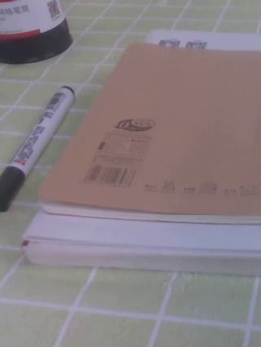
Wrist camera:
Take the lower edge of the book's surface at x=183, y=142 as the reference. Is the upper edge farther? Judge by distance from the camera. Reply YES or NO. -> YES
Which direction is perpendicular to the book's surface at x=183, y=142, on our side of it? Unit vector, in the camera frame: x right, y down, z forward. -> (-0.15, -0.77, -0.62)
